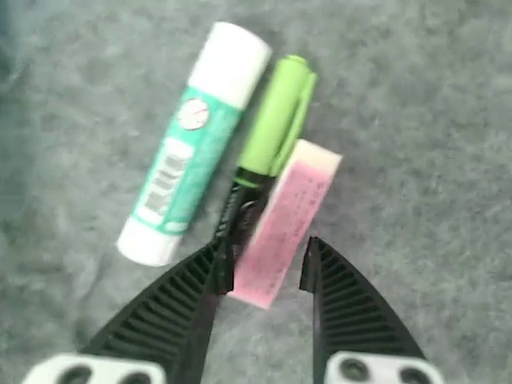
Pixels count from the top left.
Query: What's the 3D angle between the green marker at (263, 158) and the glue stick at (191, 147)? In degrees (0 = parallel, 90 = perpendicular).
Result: 3°
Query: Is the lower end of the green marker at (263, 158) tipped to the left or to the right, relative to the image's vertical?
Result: left
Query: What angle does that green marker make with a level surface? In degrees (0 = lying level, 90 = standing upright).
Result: 1°
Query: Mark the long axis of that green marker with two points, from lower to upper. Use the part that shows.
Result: (224, 251) and (304, 59)
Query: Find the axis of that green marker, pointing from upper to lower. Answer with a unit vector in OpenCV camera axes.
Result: (-0.38, 0.92, 0.11)
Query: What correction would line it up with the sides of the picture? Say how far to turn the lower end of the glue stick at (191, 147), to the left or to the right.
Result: turn it 23° right
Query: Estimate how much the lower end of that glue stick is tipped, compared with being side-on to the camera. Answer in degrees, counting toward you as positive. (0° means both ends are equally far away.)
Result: -1
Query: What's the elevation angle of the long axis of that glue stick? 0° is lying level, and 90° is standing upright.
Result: 3°
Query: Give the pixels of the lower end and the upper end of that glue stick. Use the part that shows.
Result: (141, 264) and (242, 27)
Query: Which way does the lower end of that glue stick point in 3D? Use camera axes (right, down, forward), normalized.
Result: (-0.40, 0.91, 0.06)
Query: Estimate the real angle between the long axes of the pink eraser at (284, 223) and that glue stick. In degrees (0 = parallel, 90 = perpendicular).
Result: 5°
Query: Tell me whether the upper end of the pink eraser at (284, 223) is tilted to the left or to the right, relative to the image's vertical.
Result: right
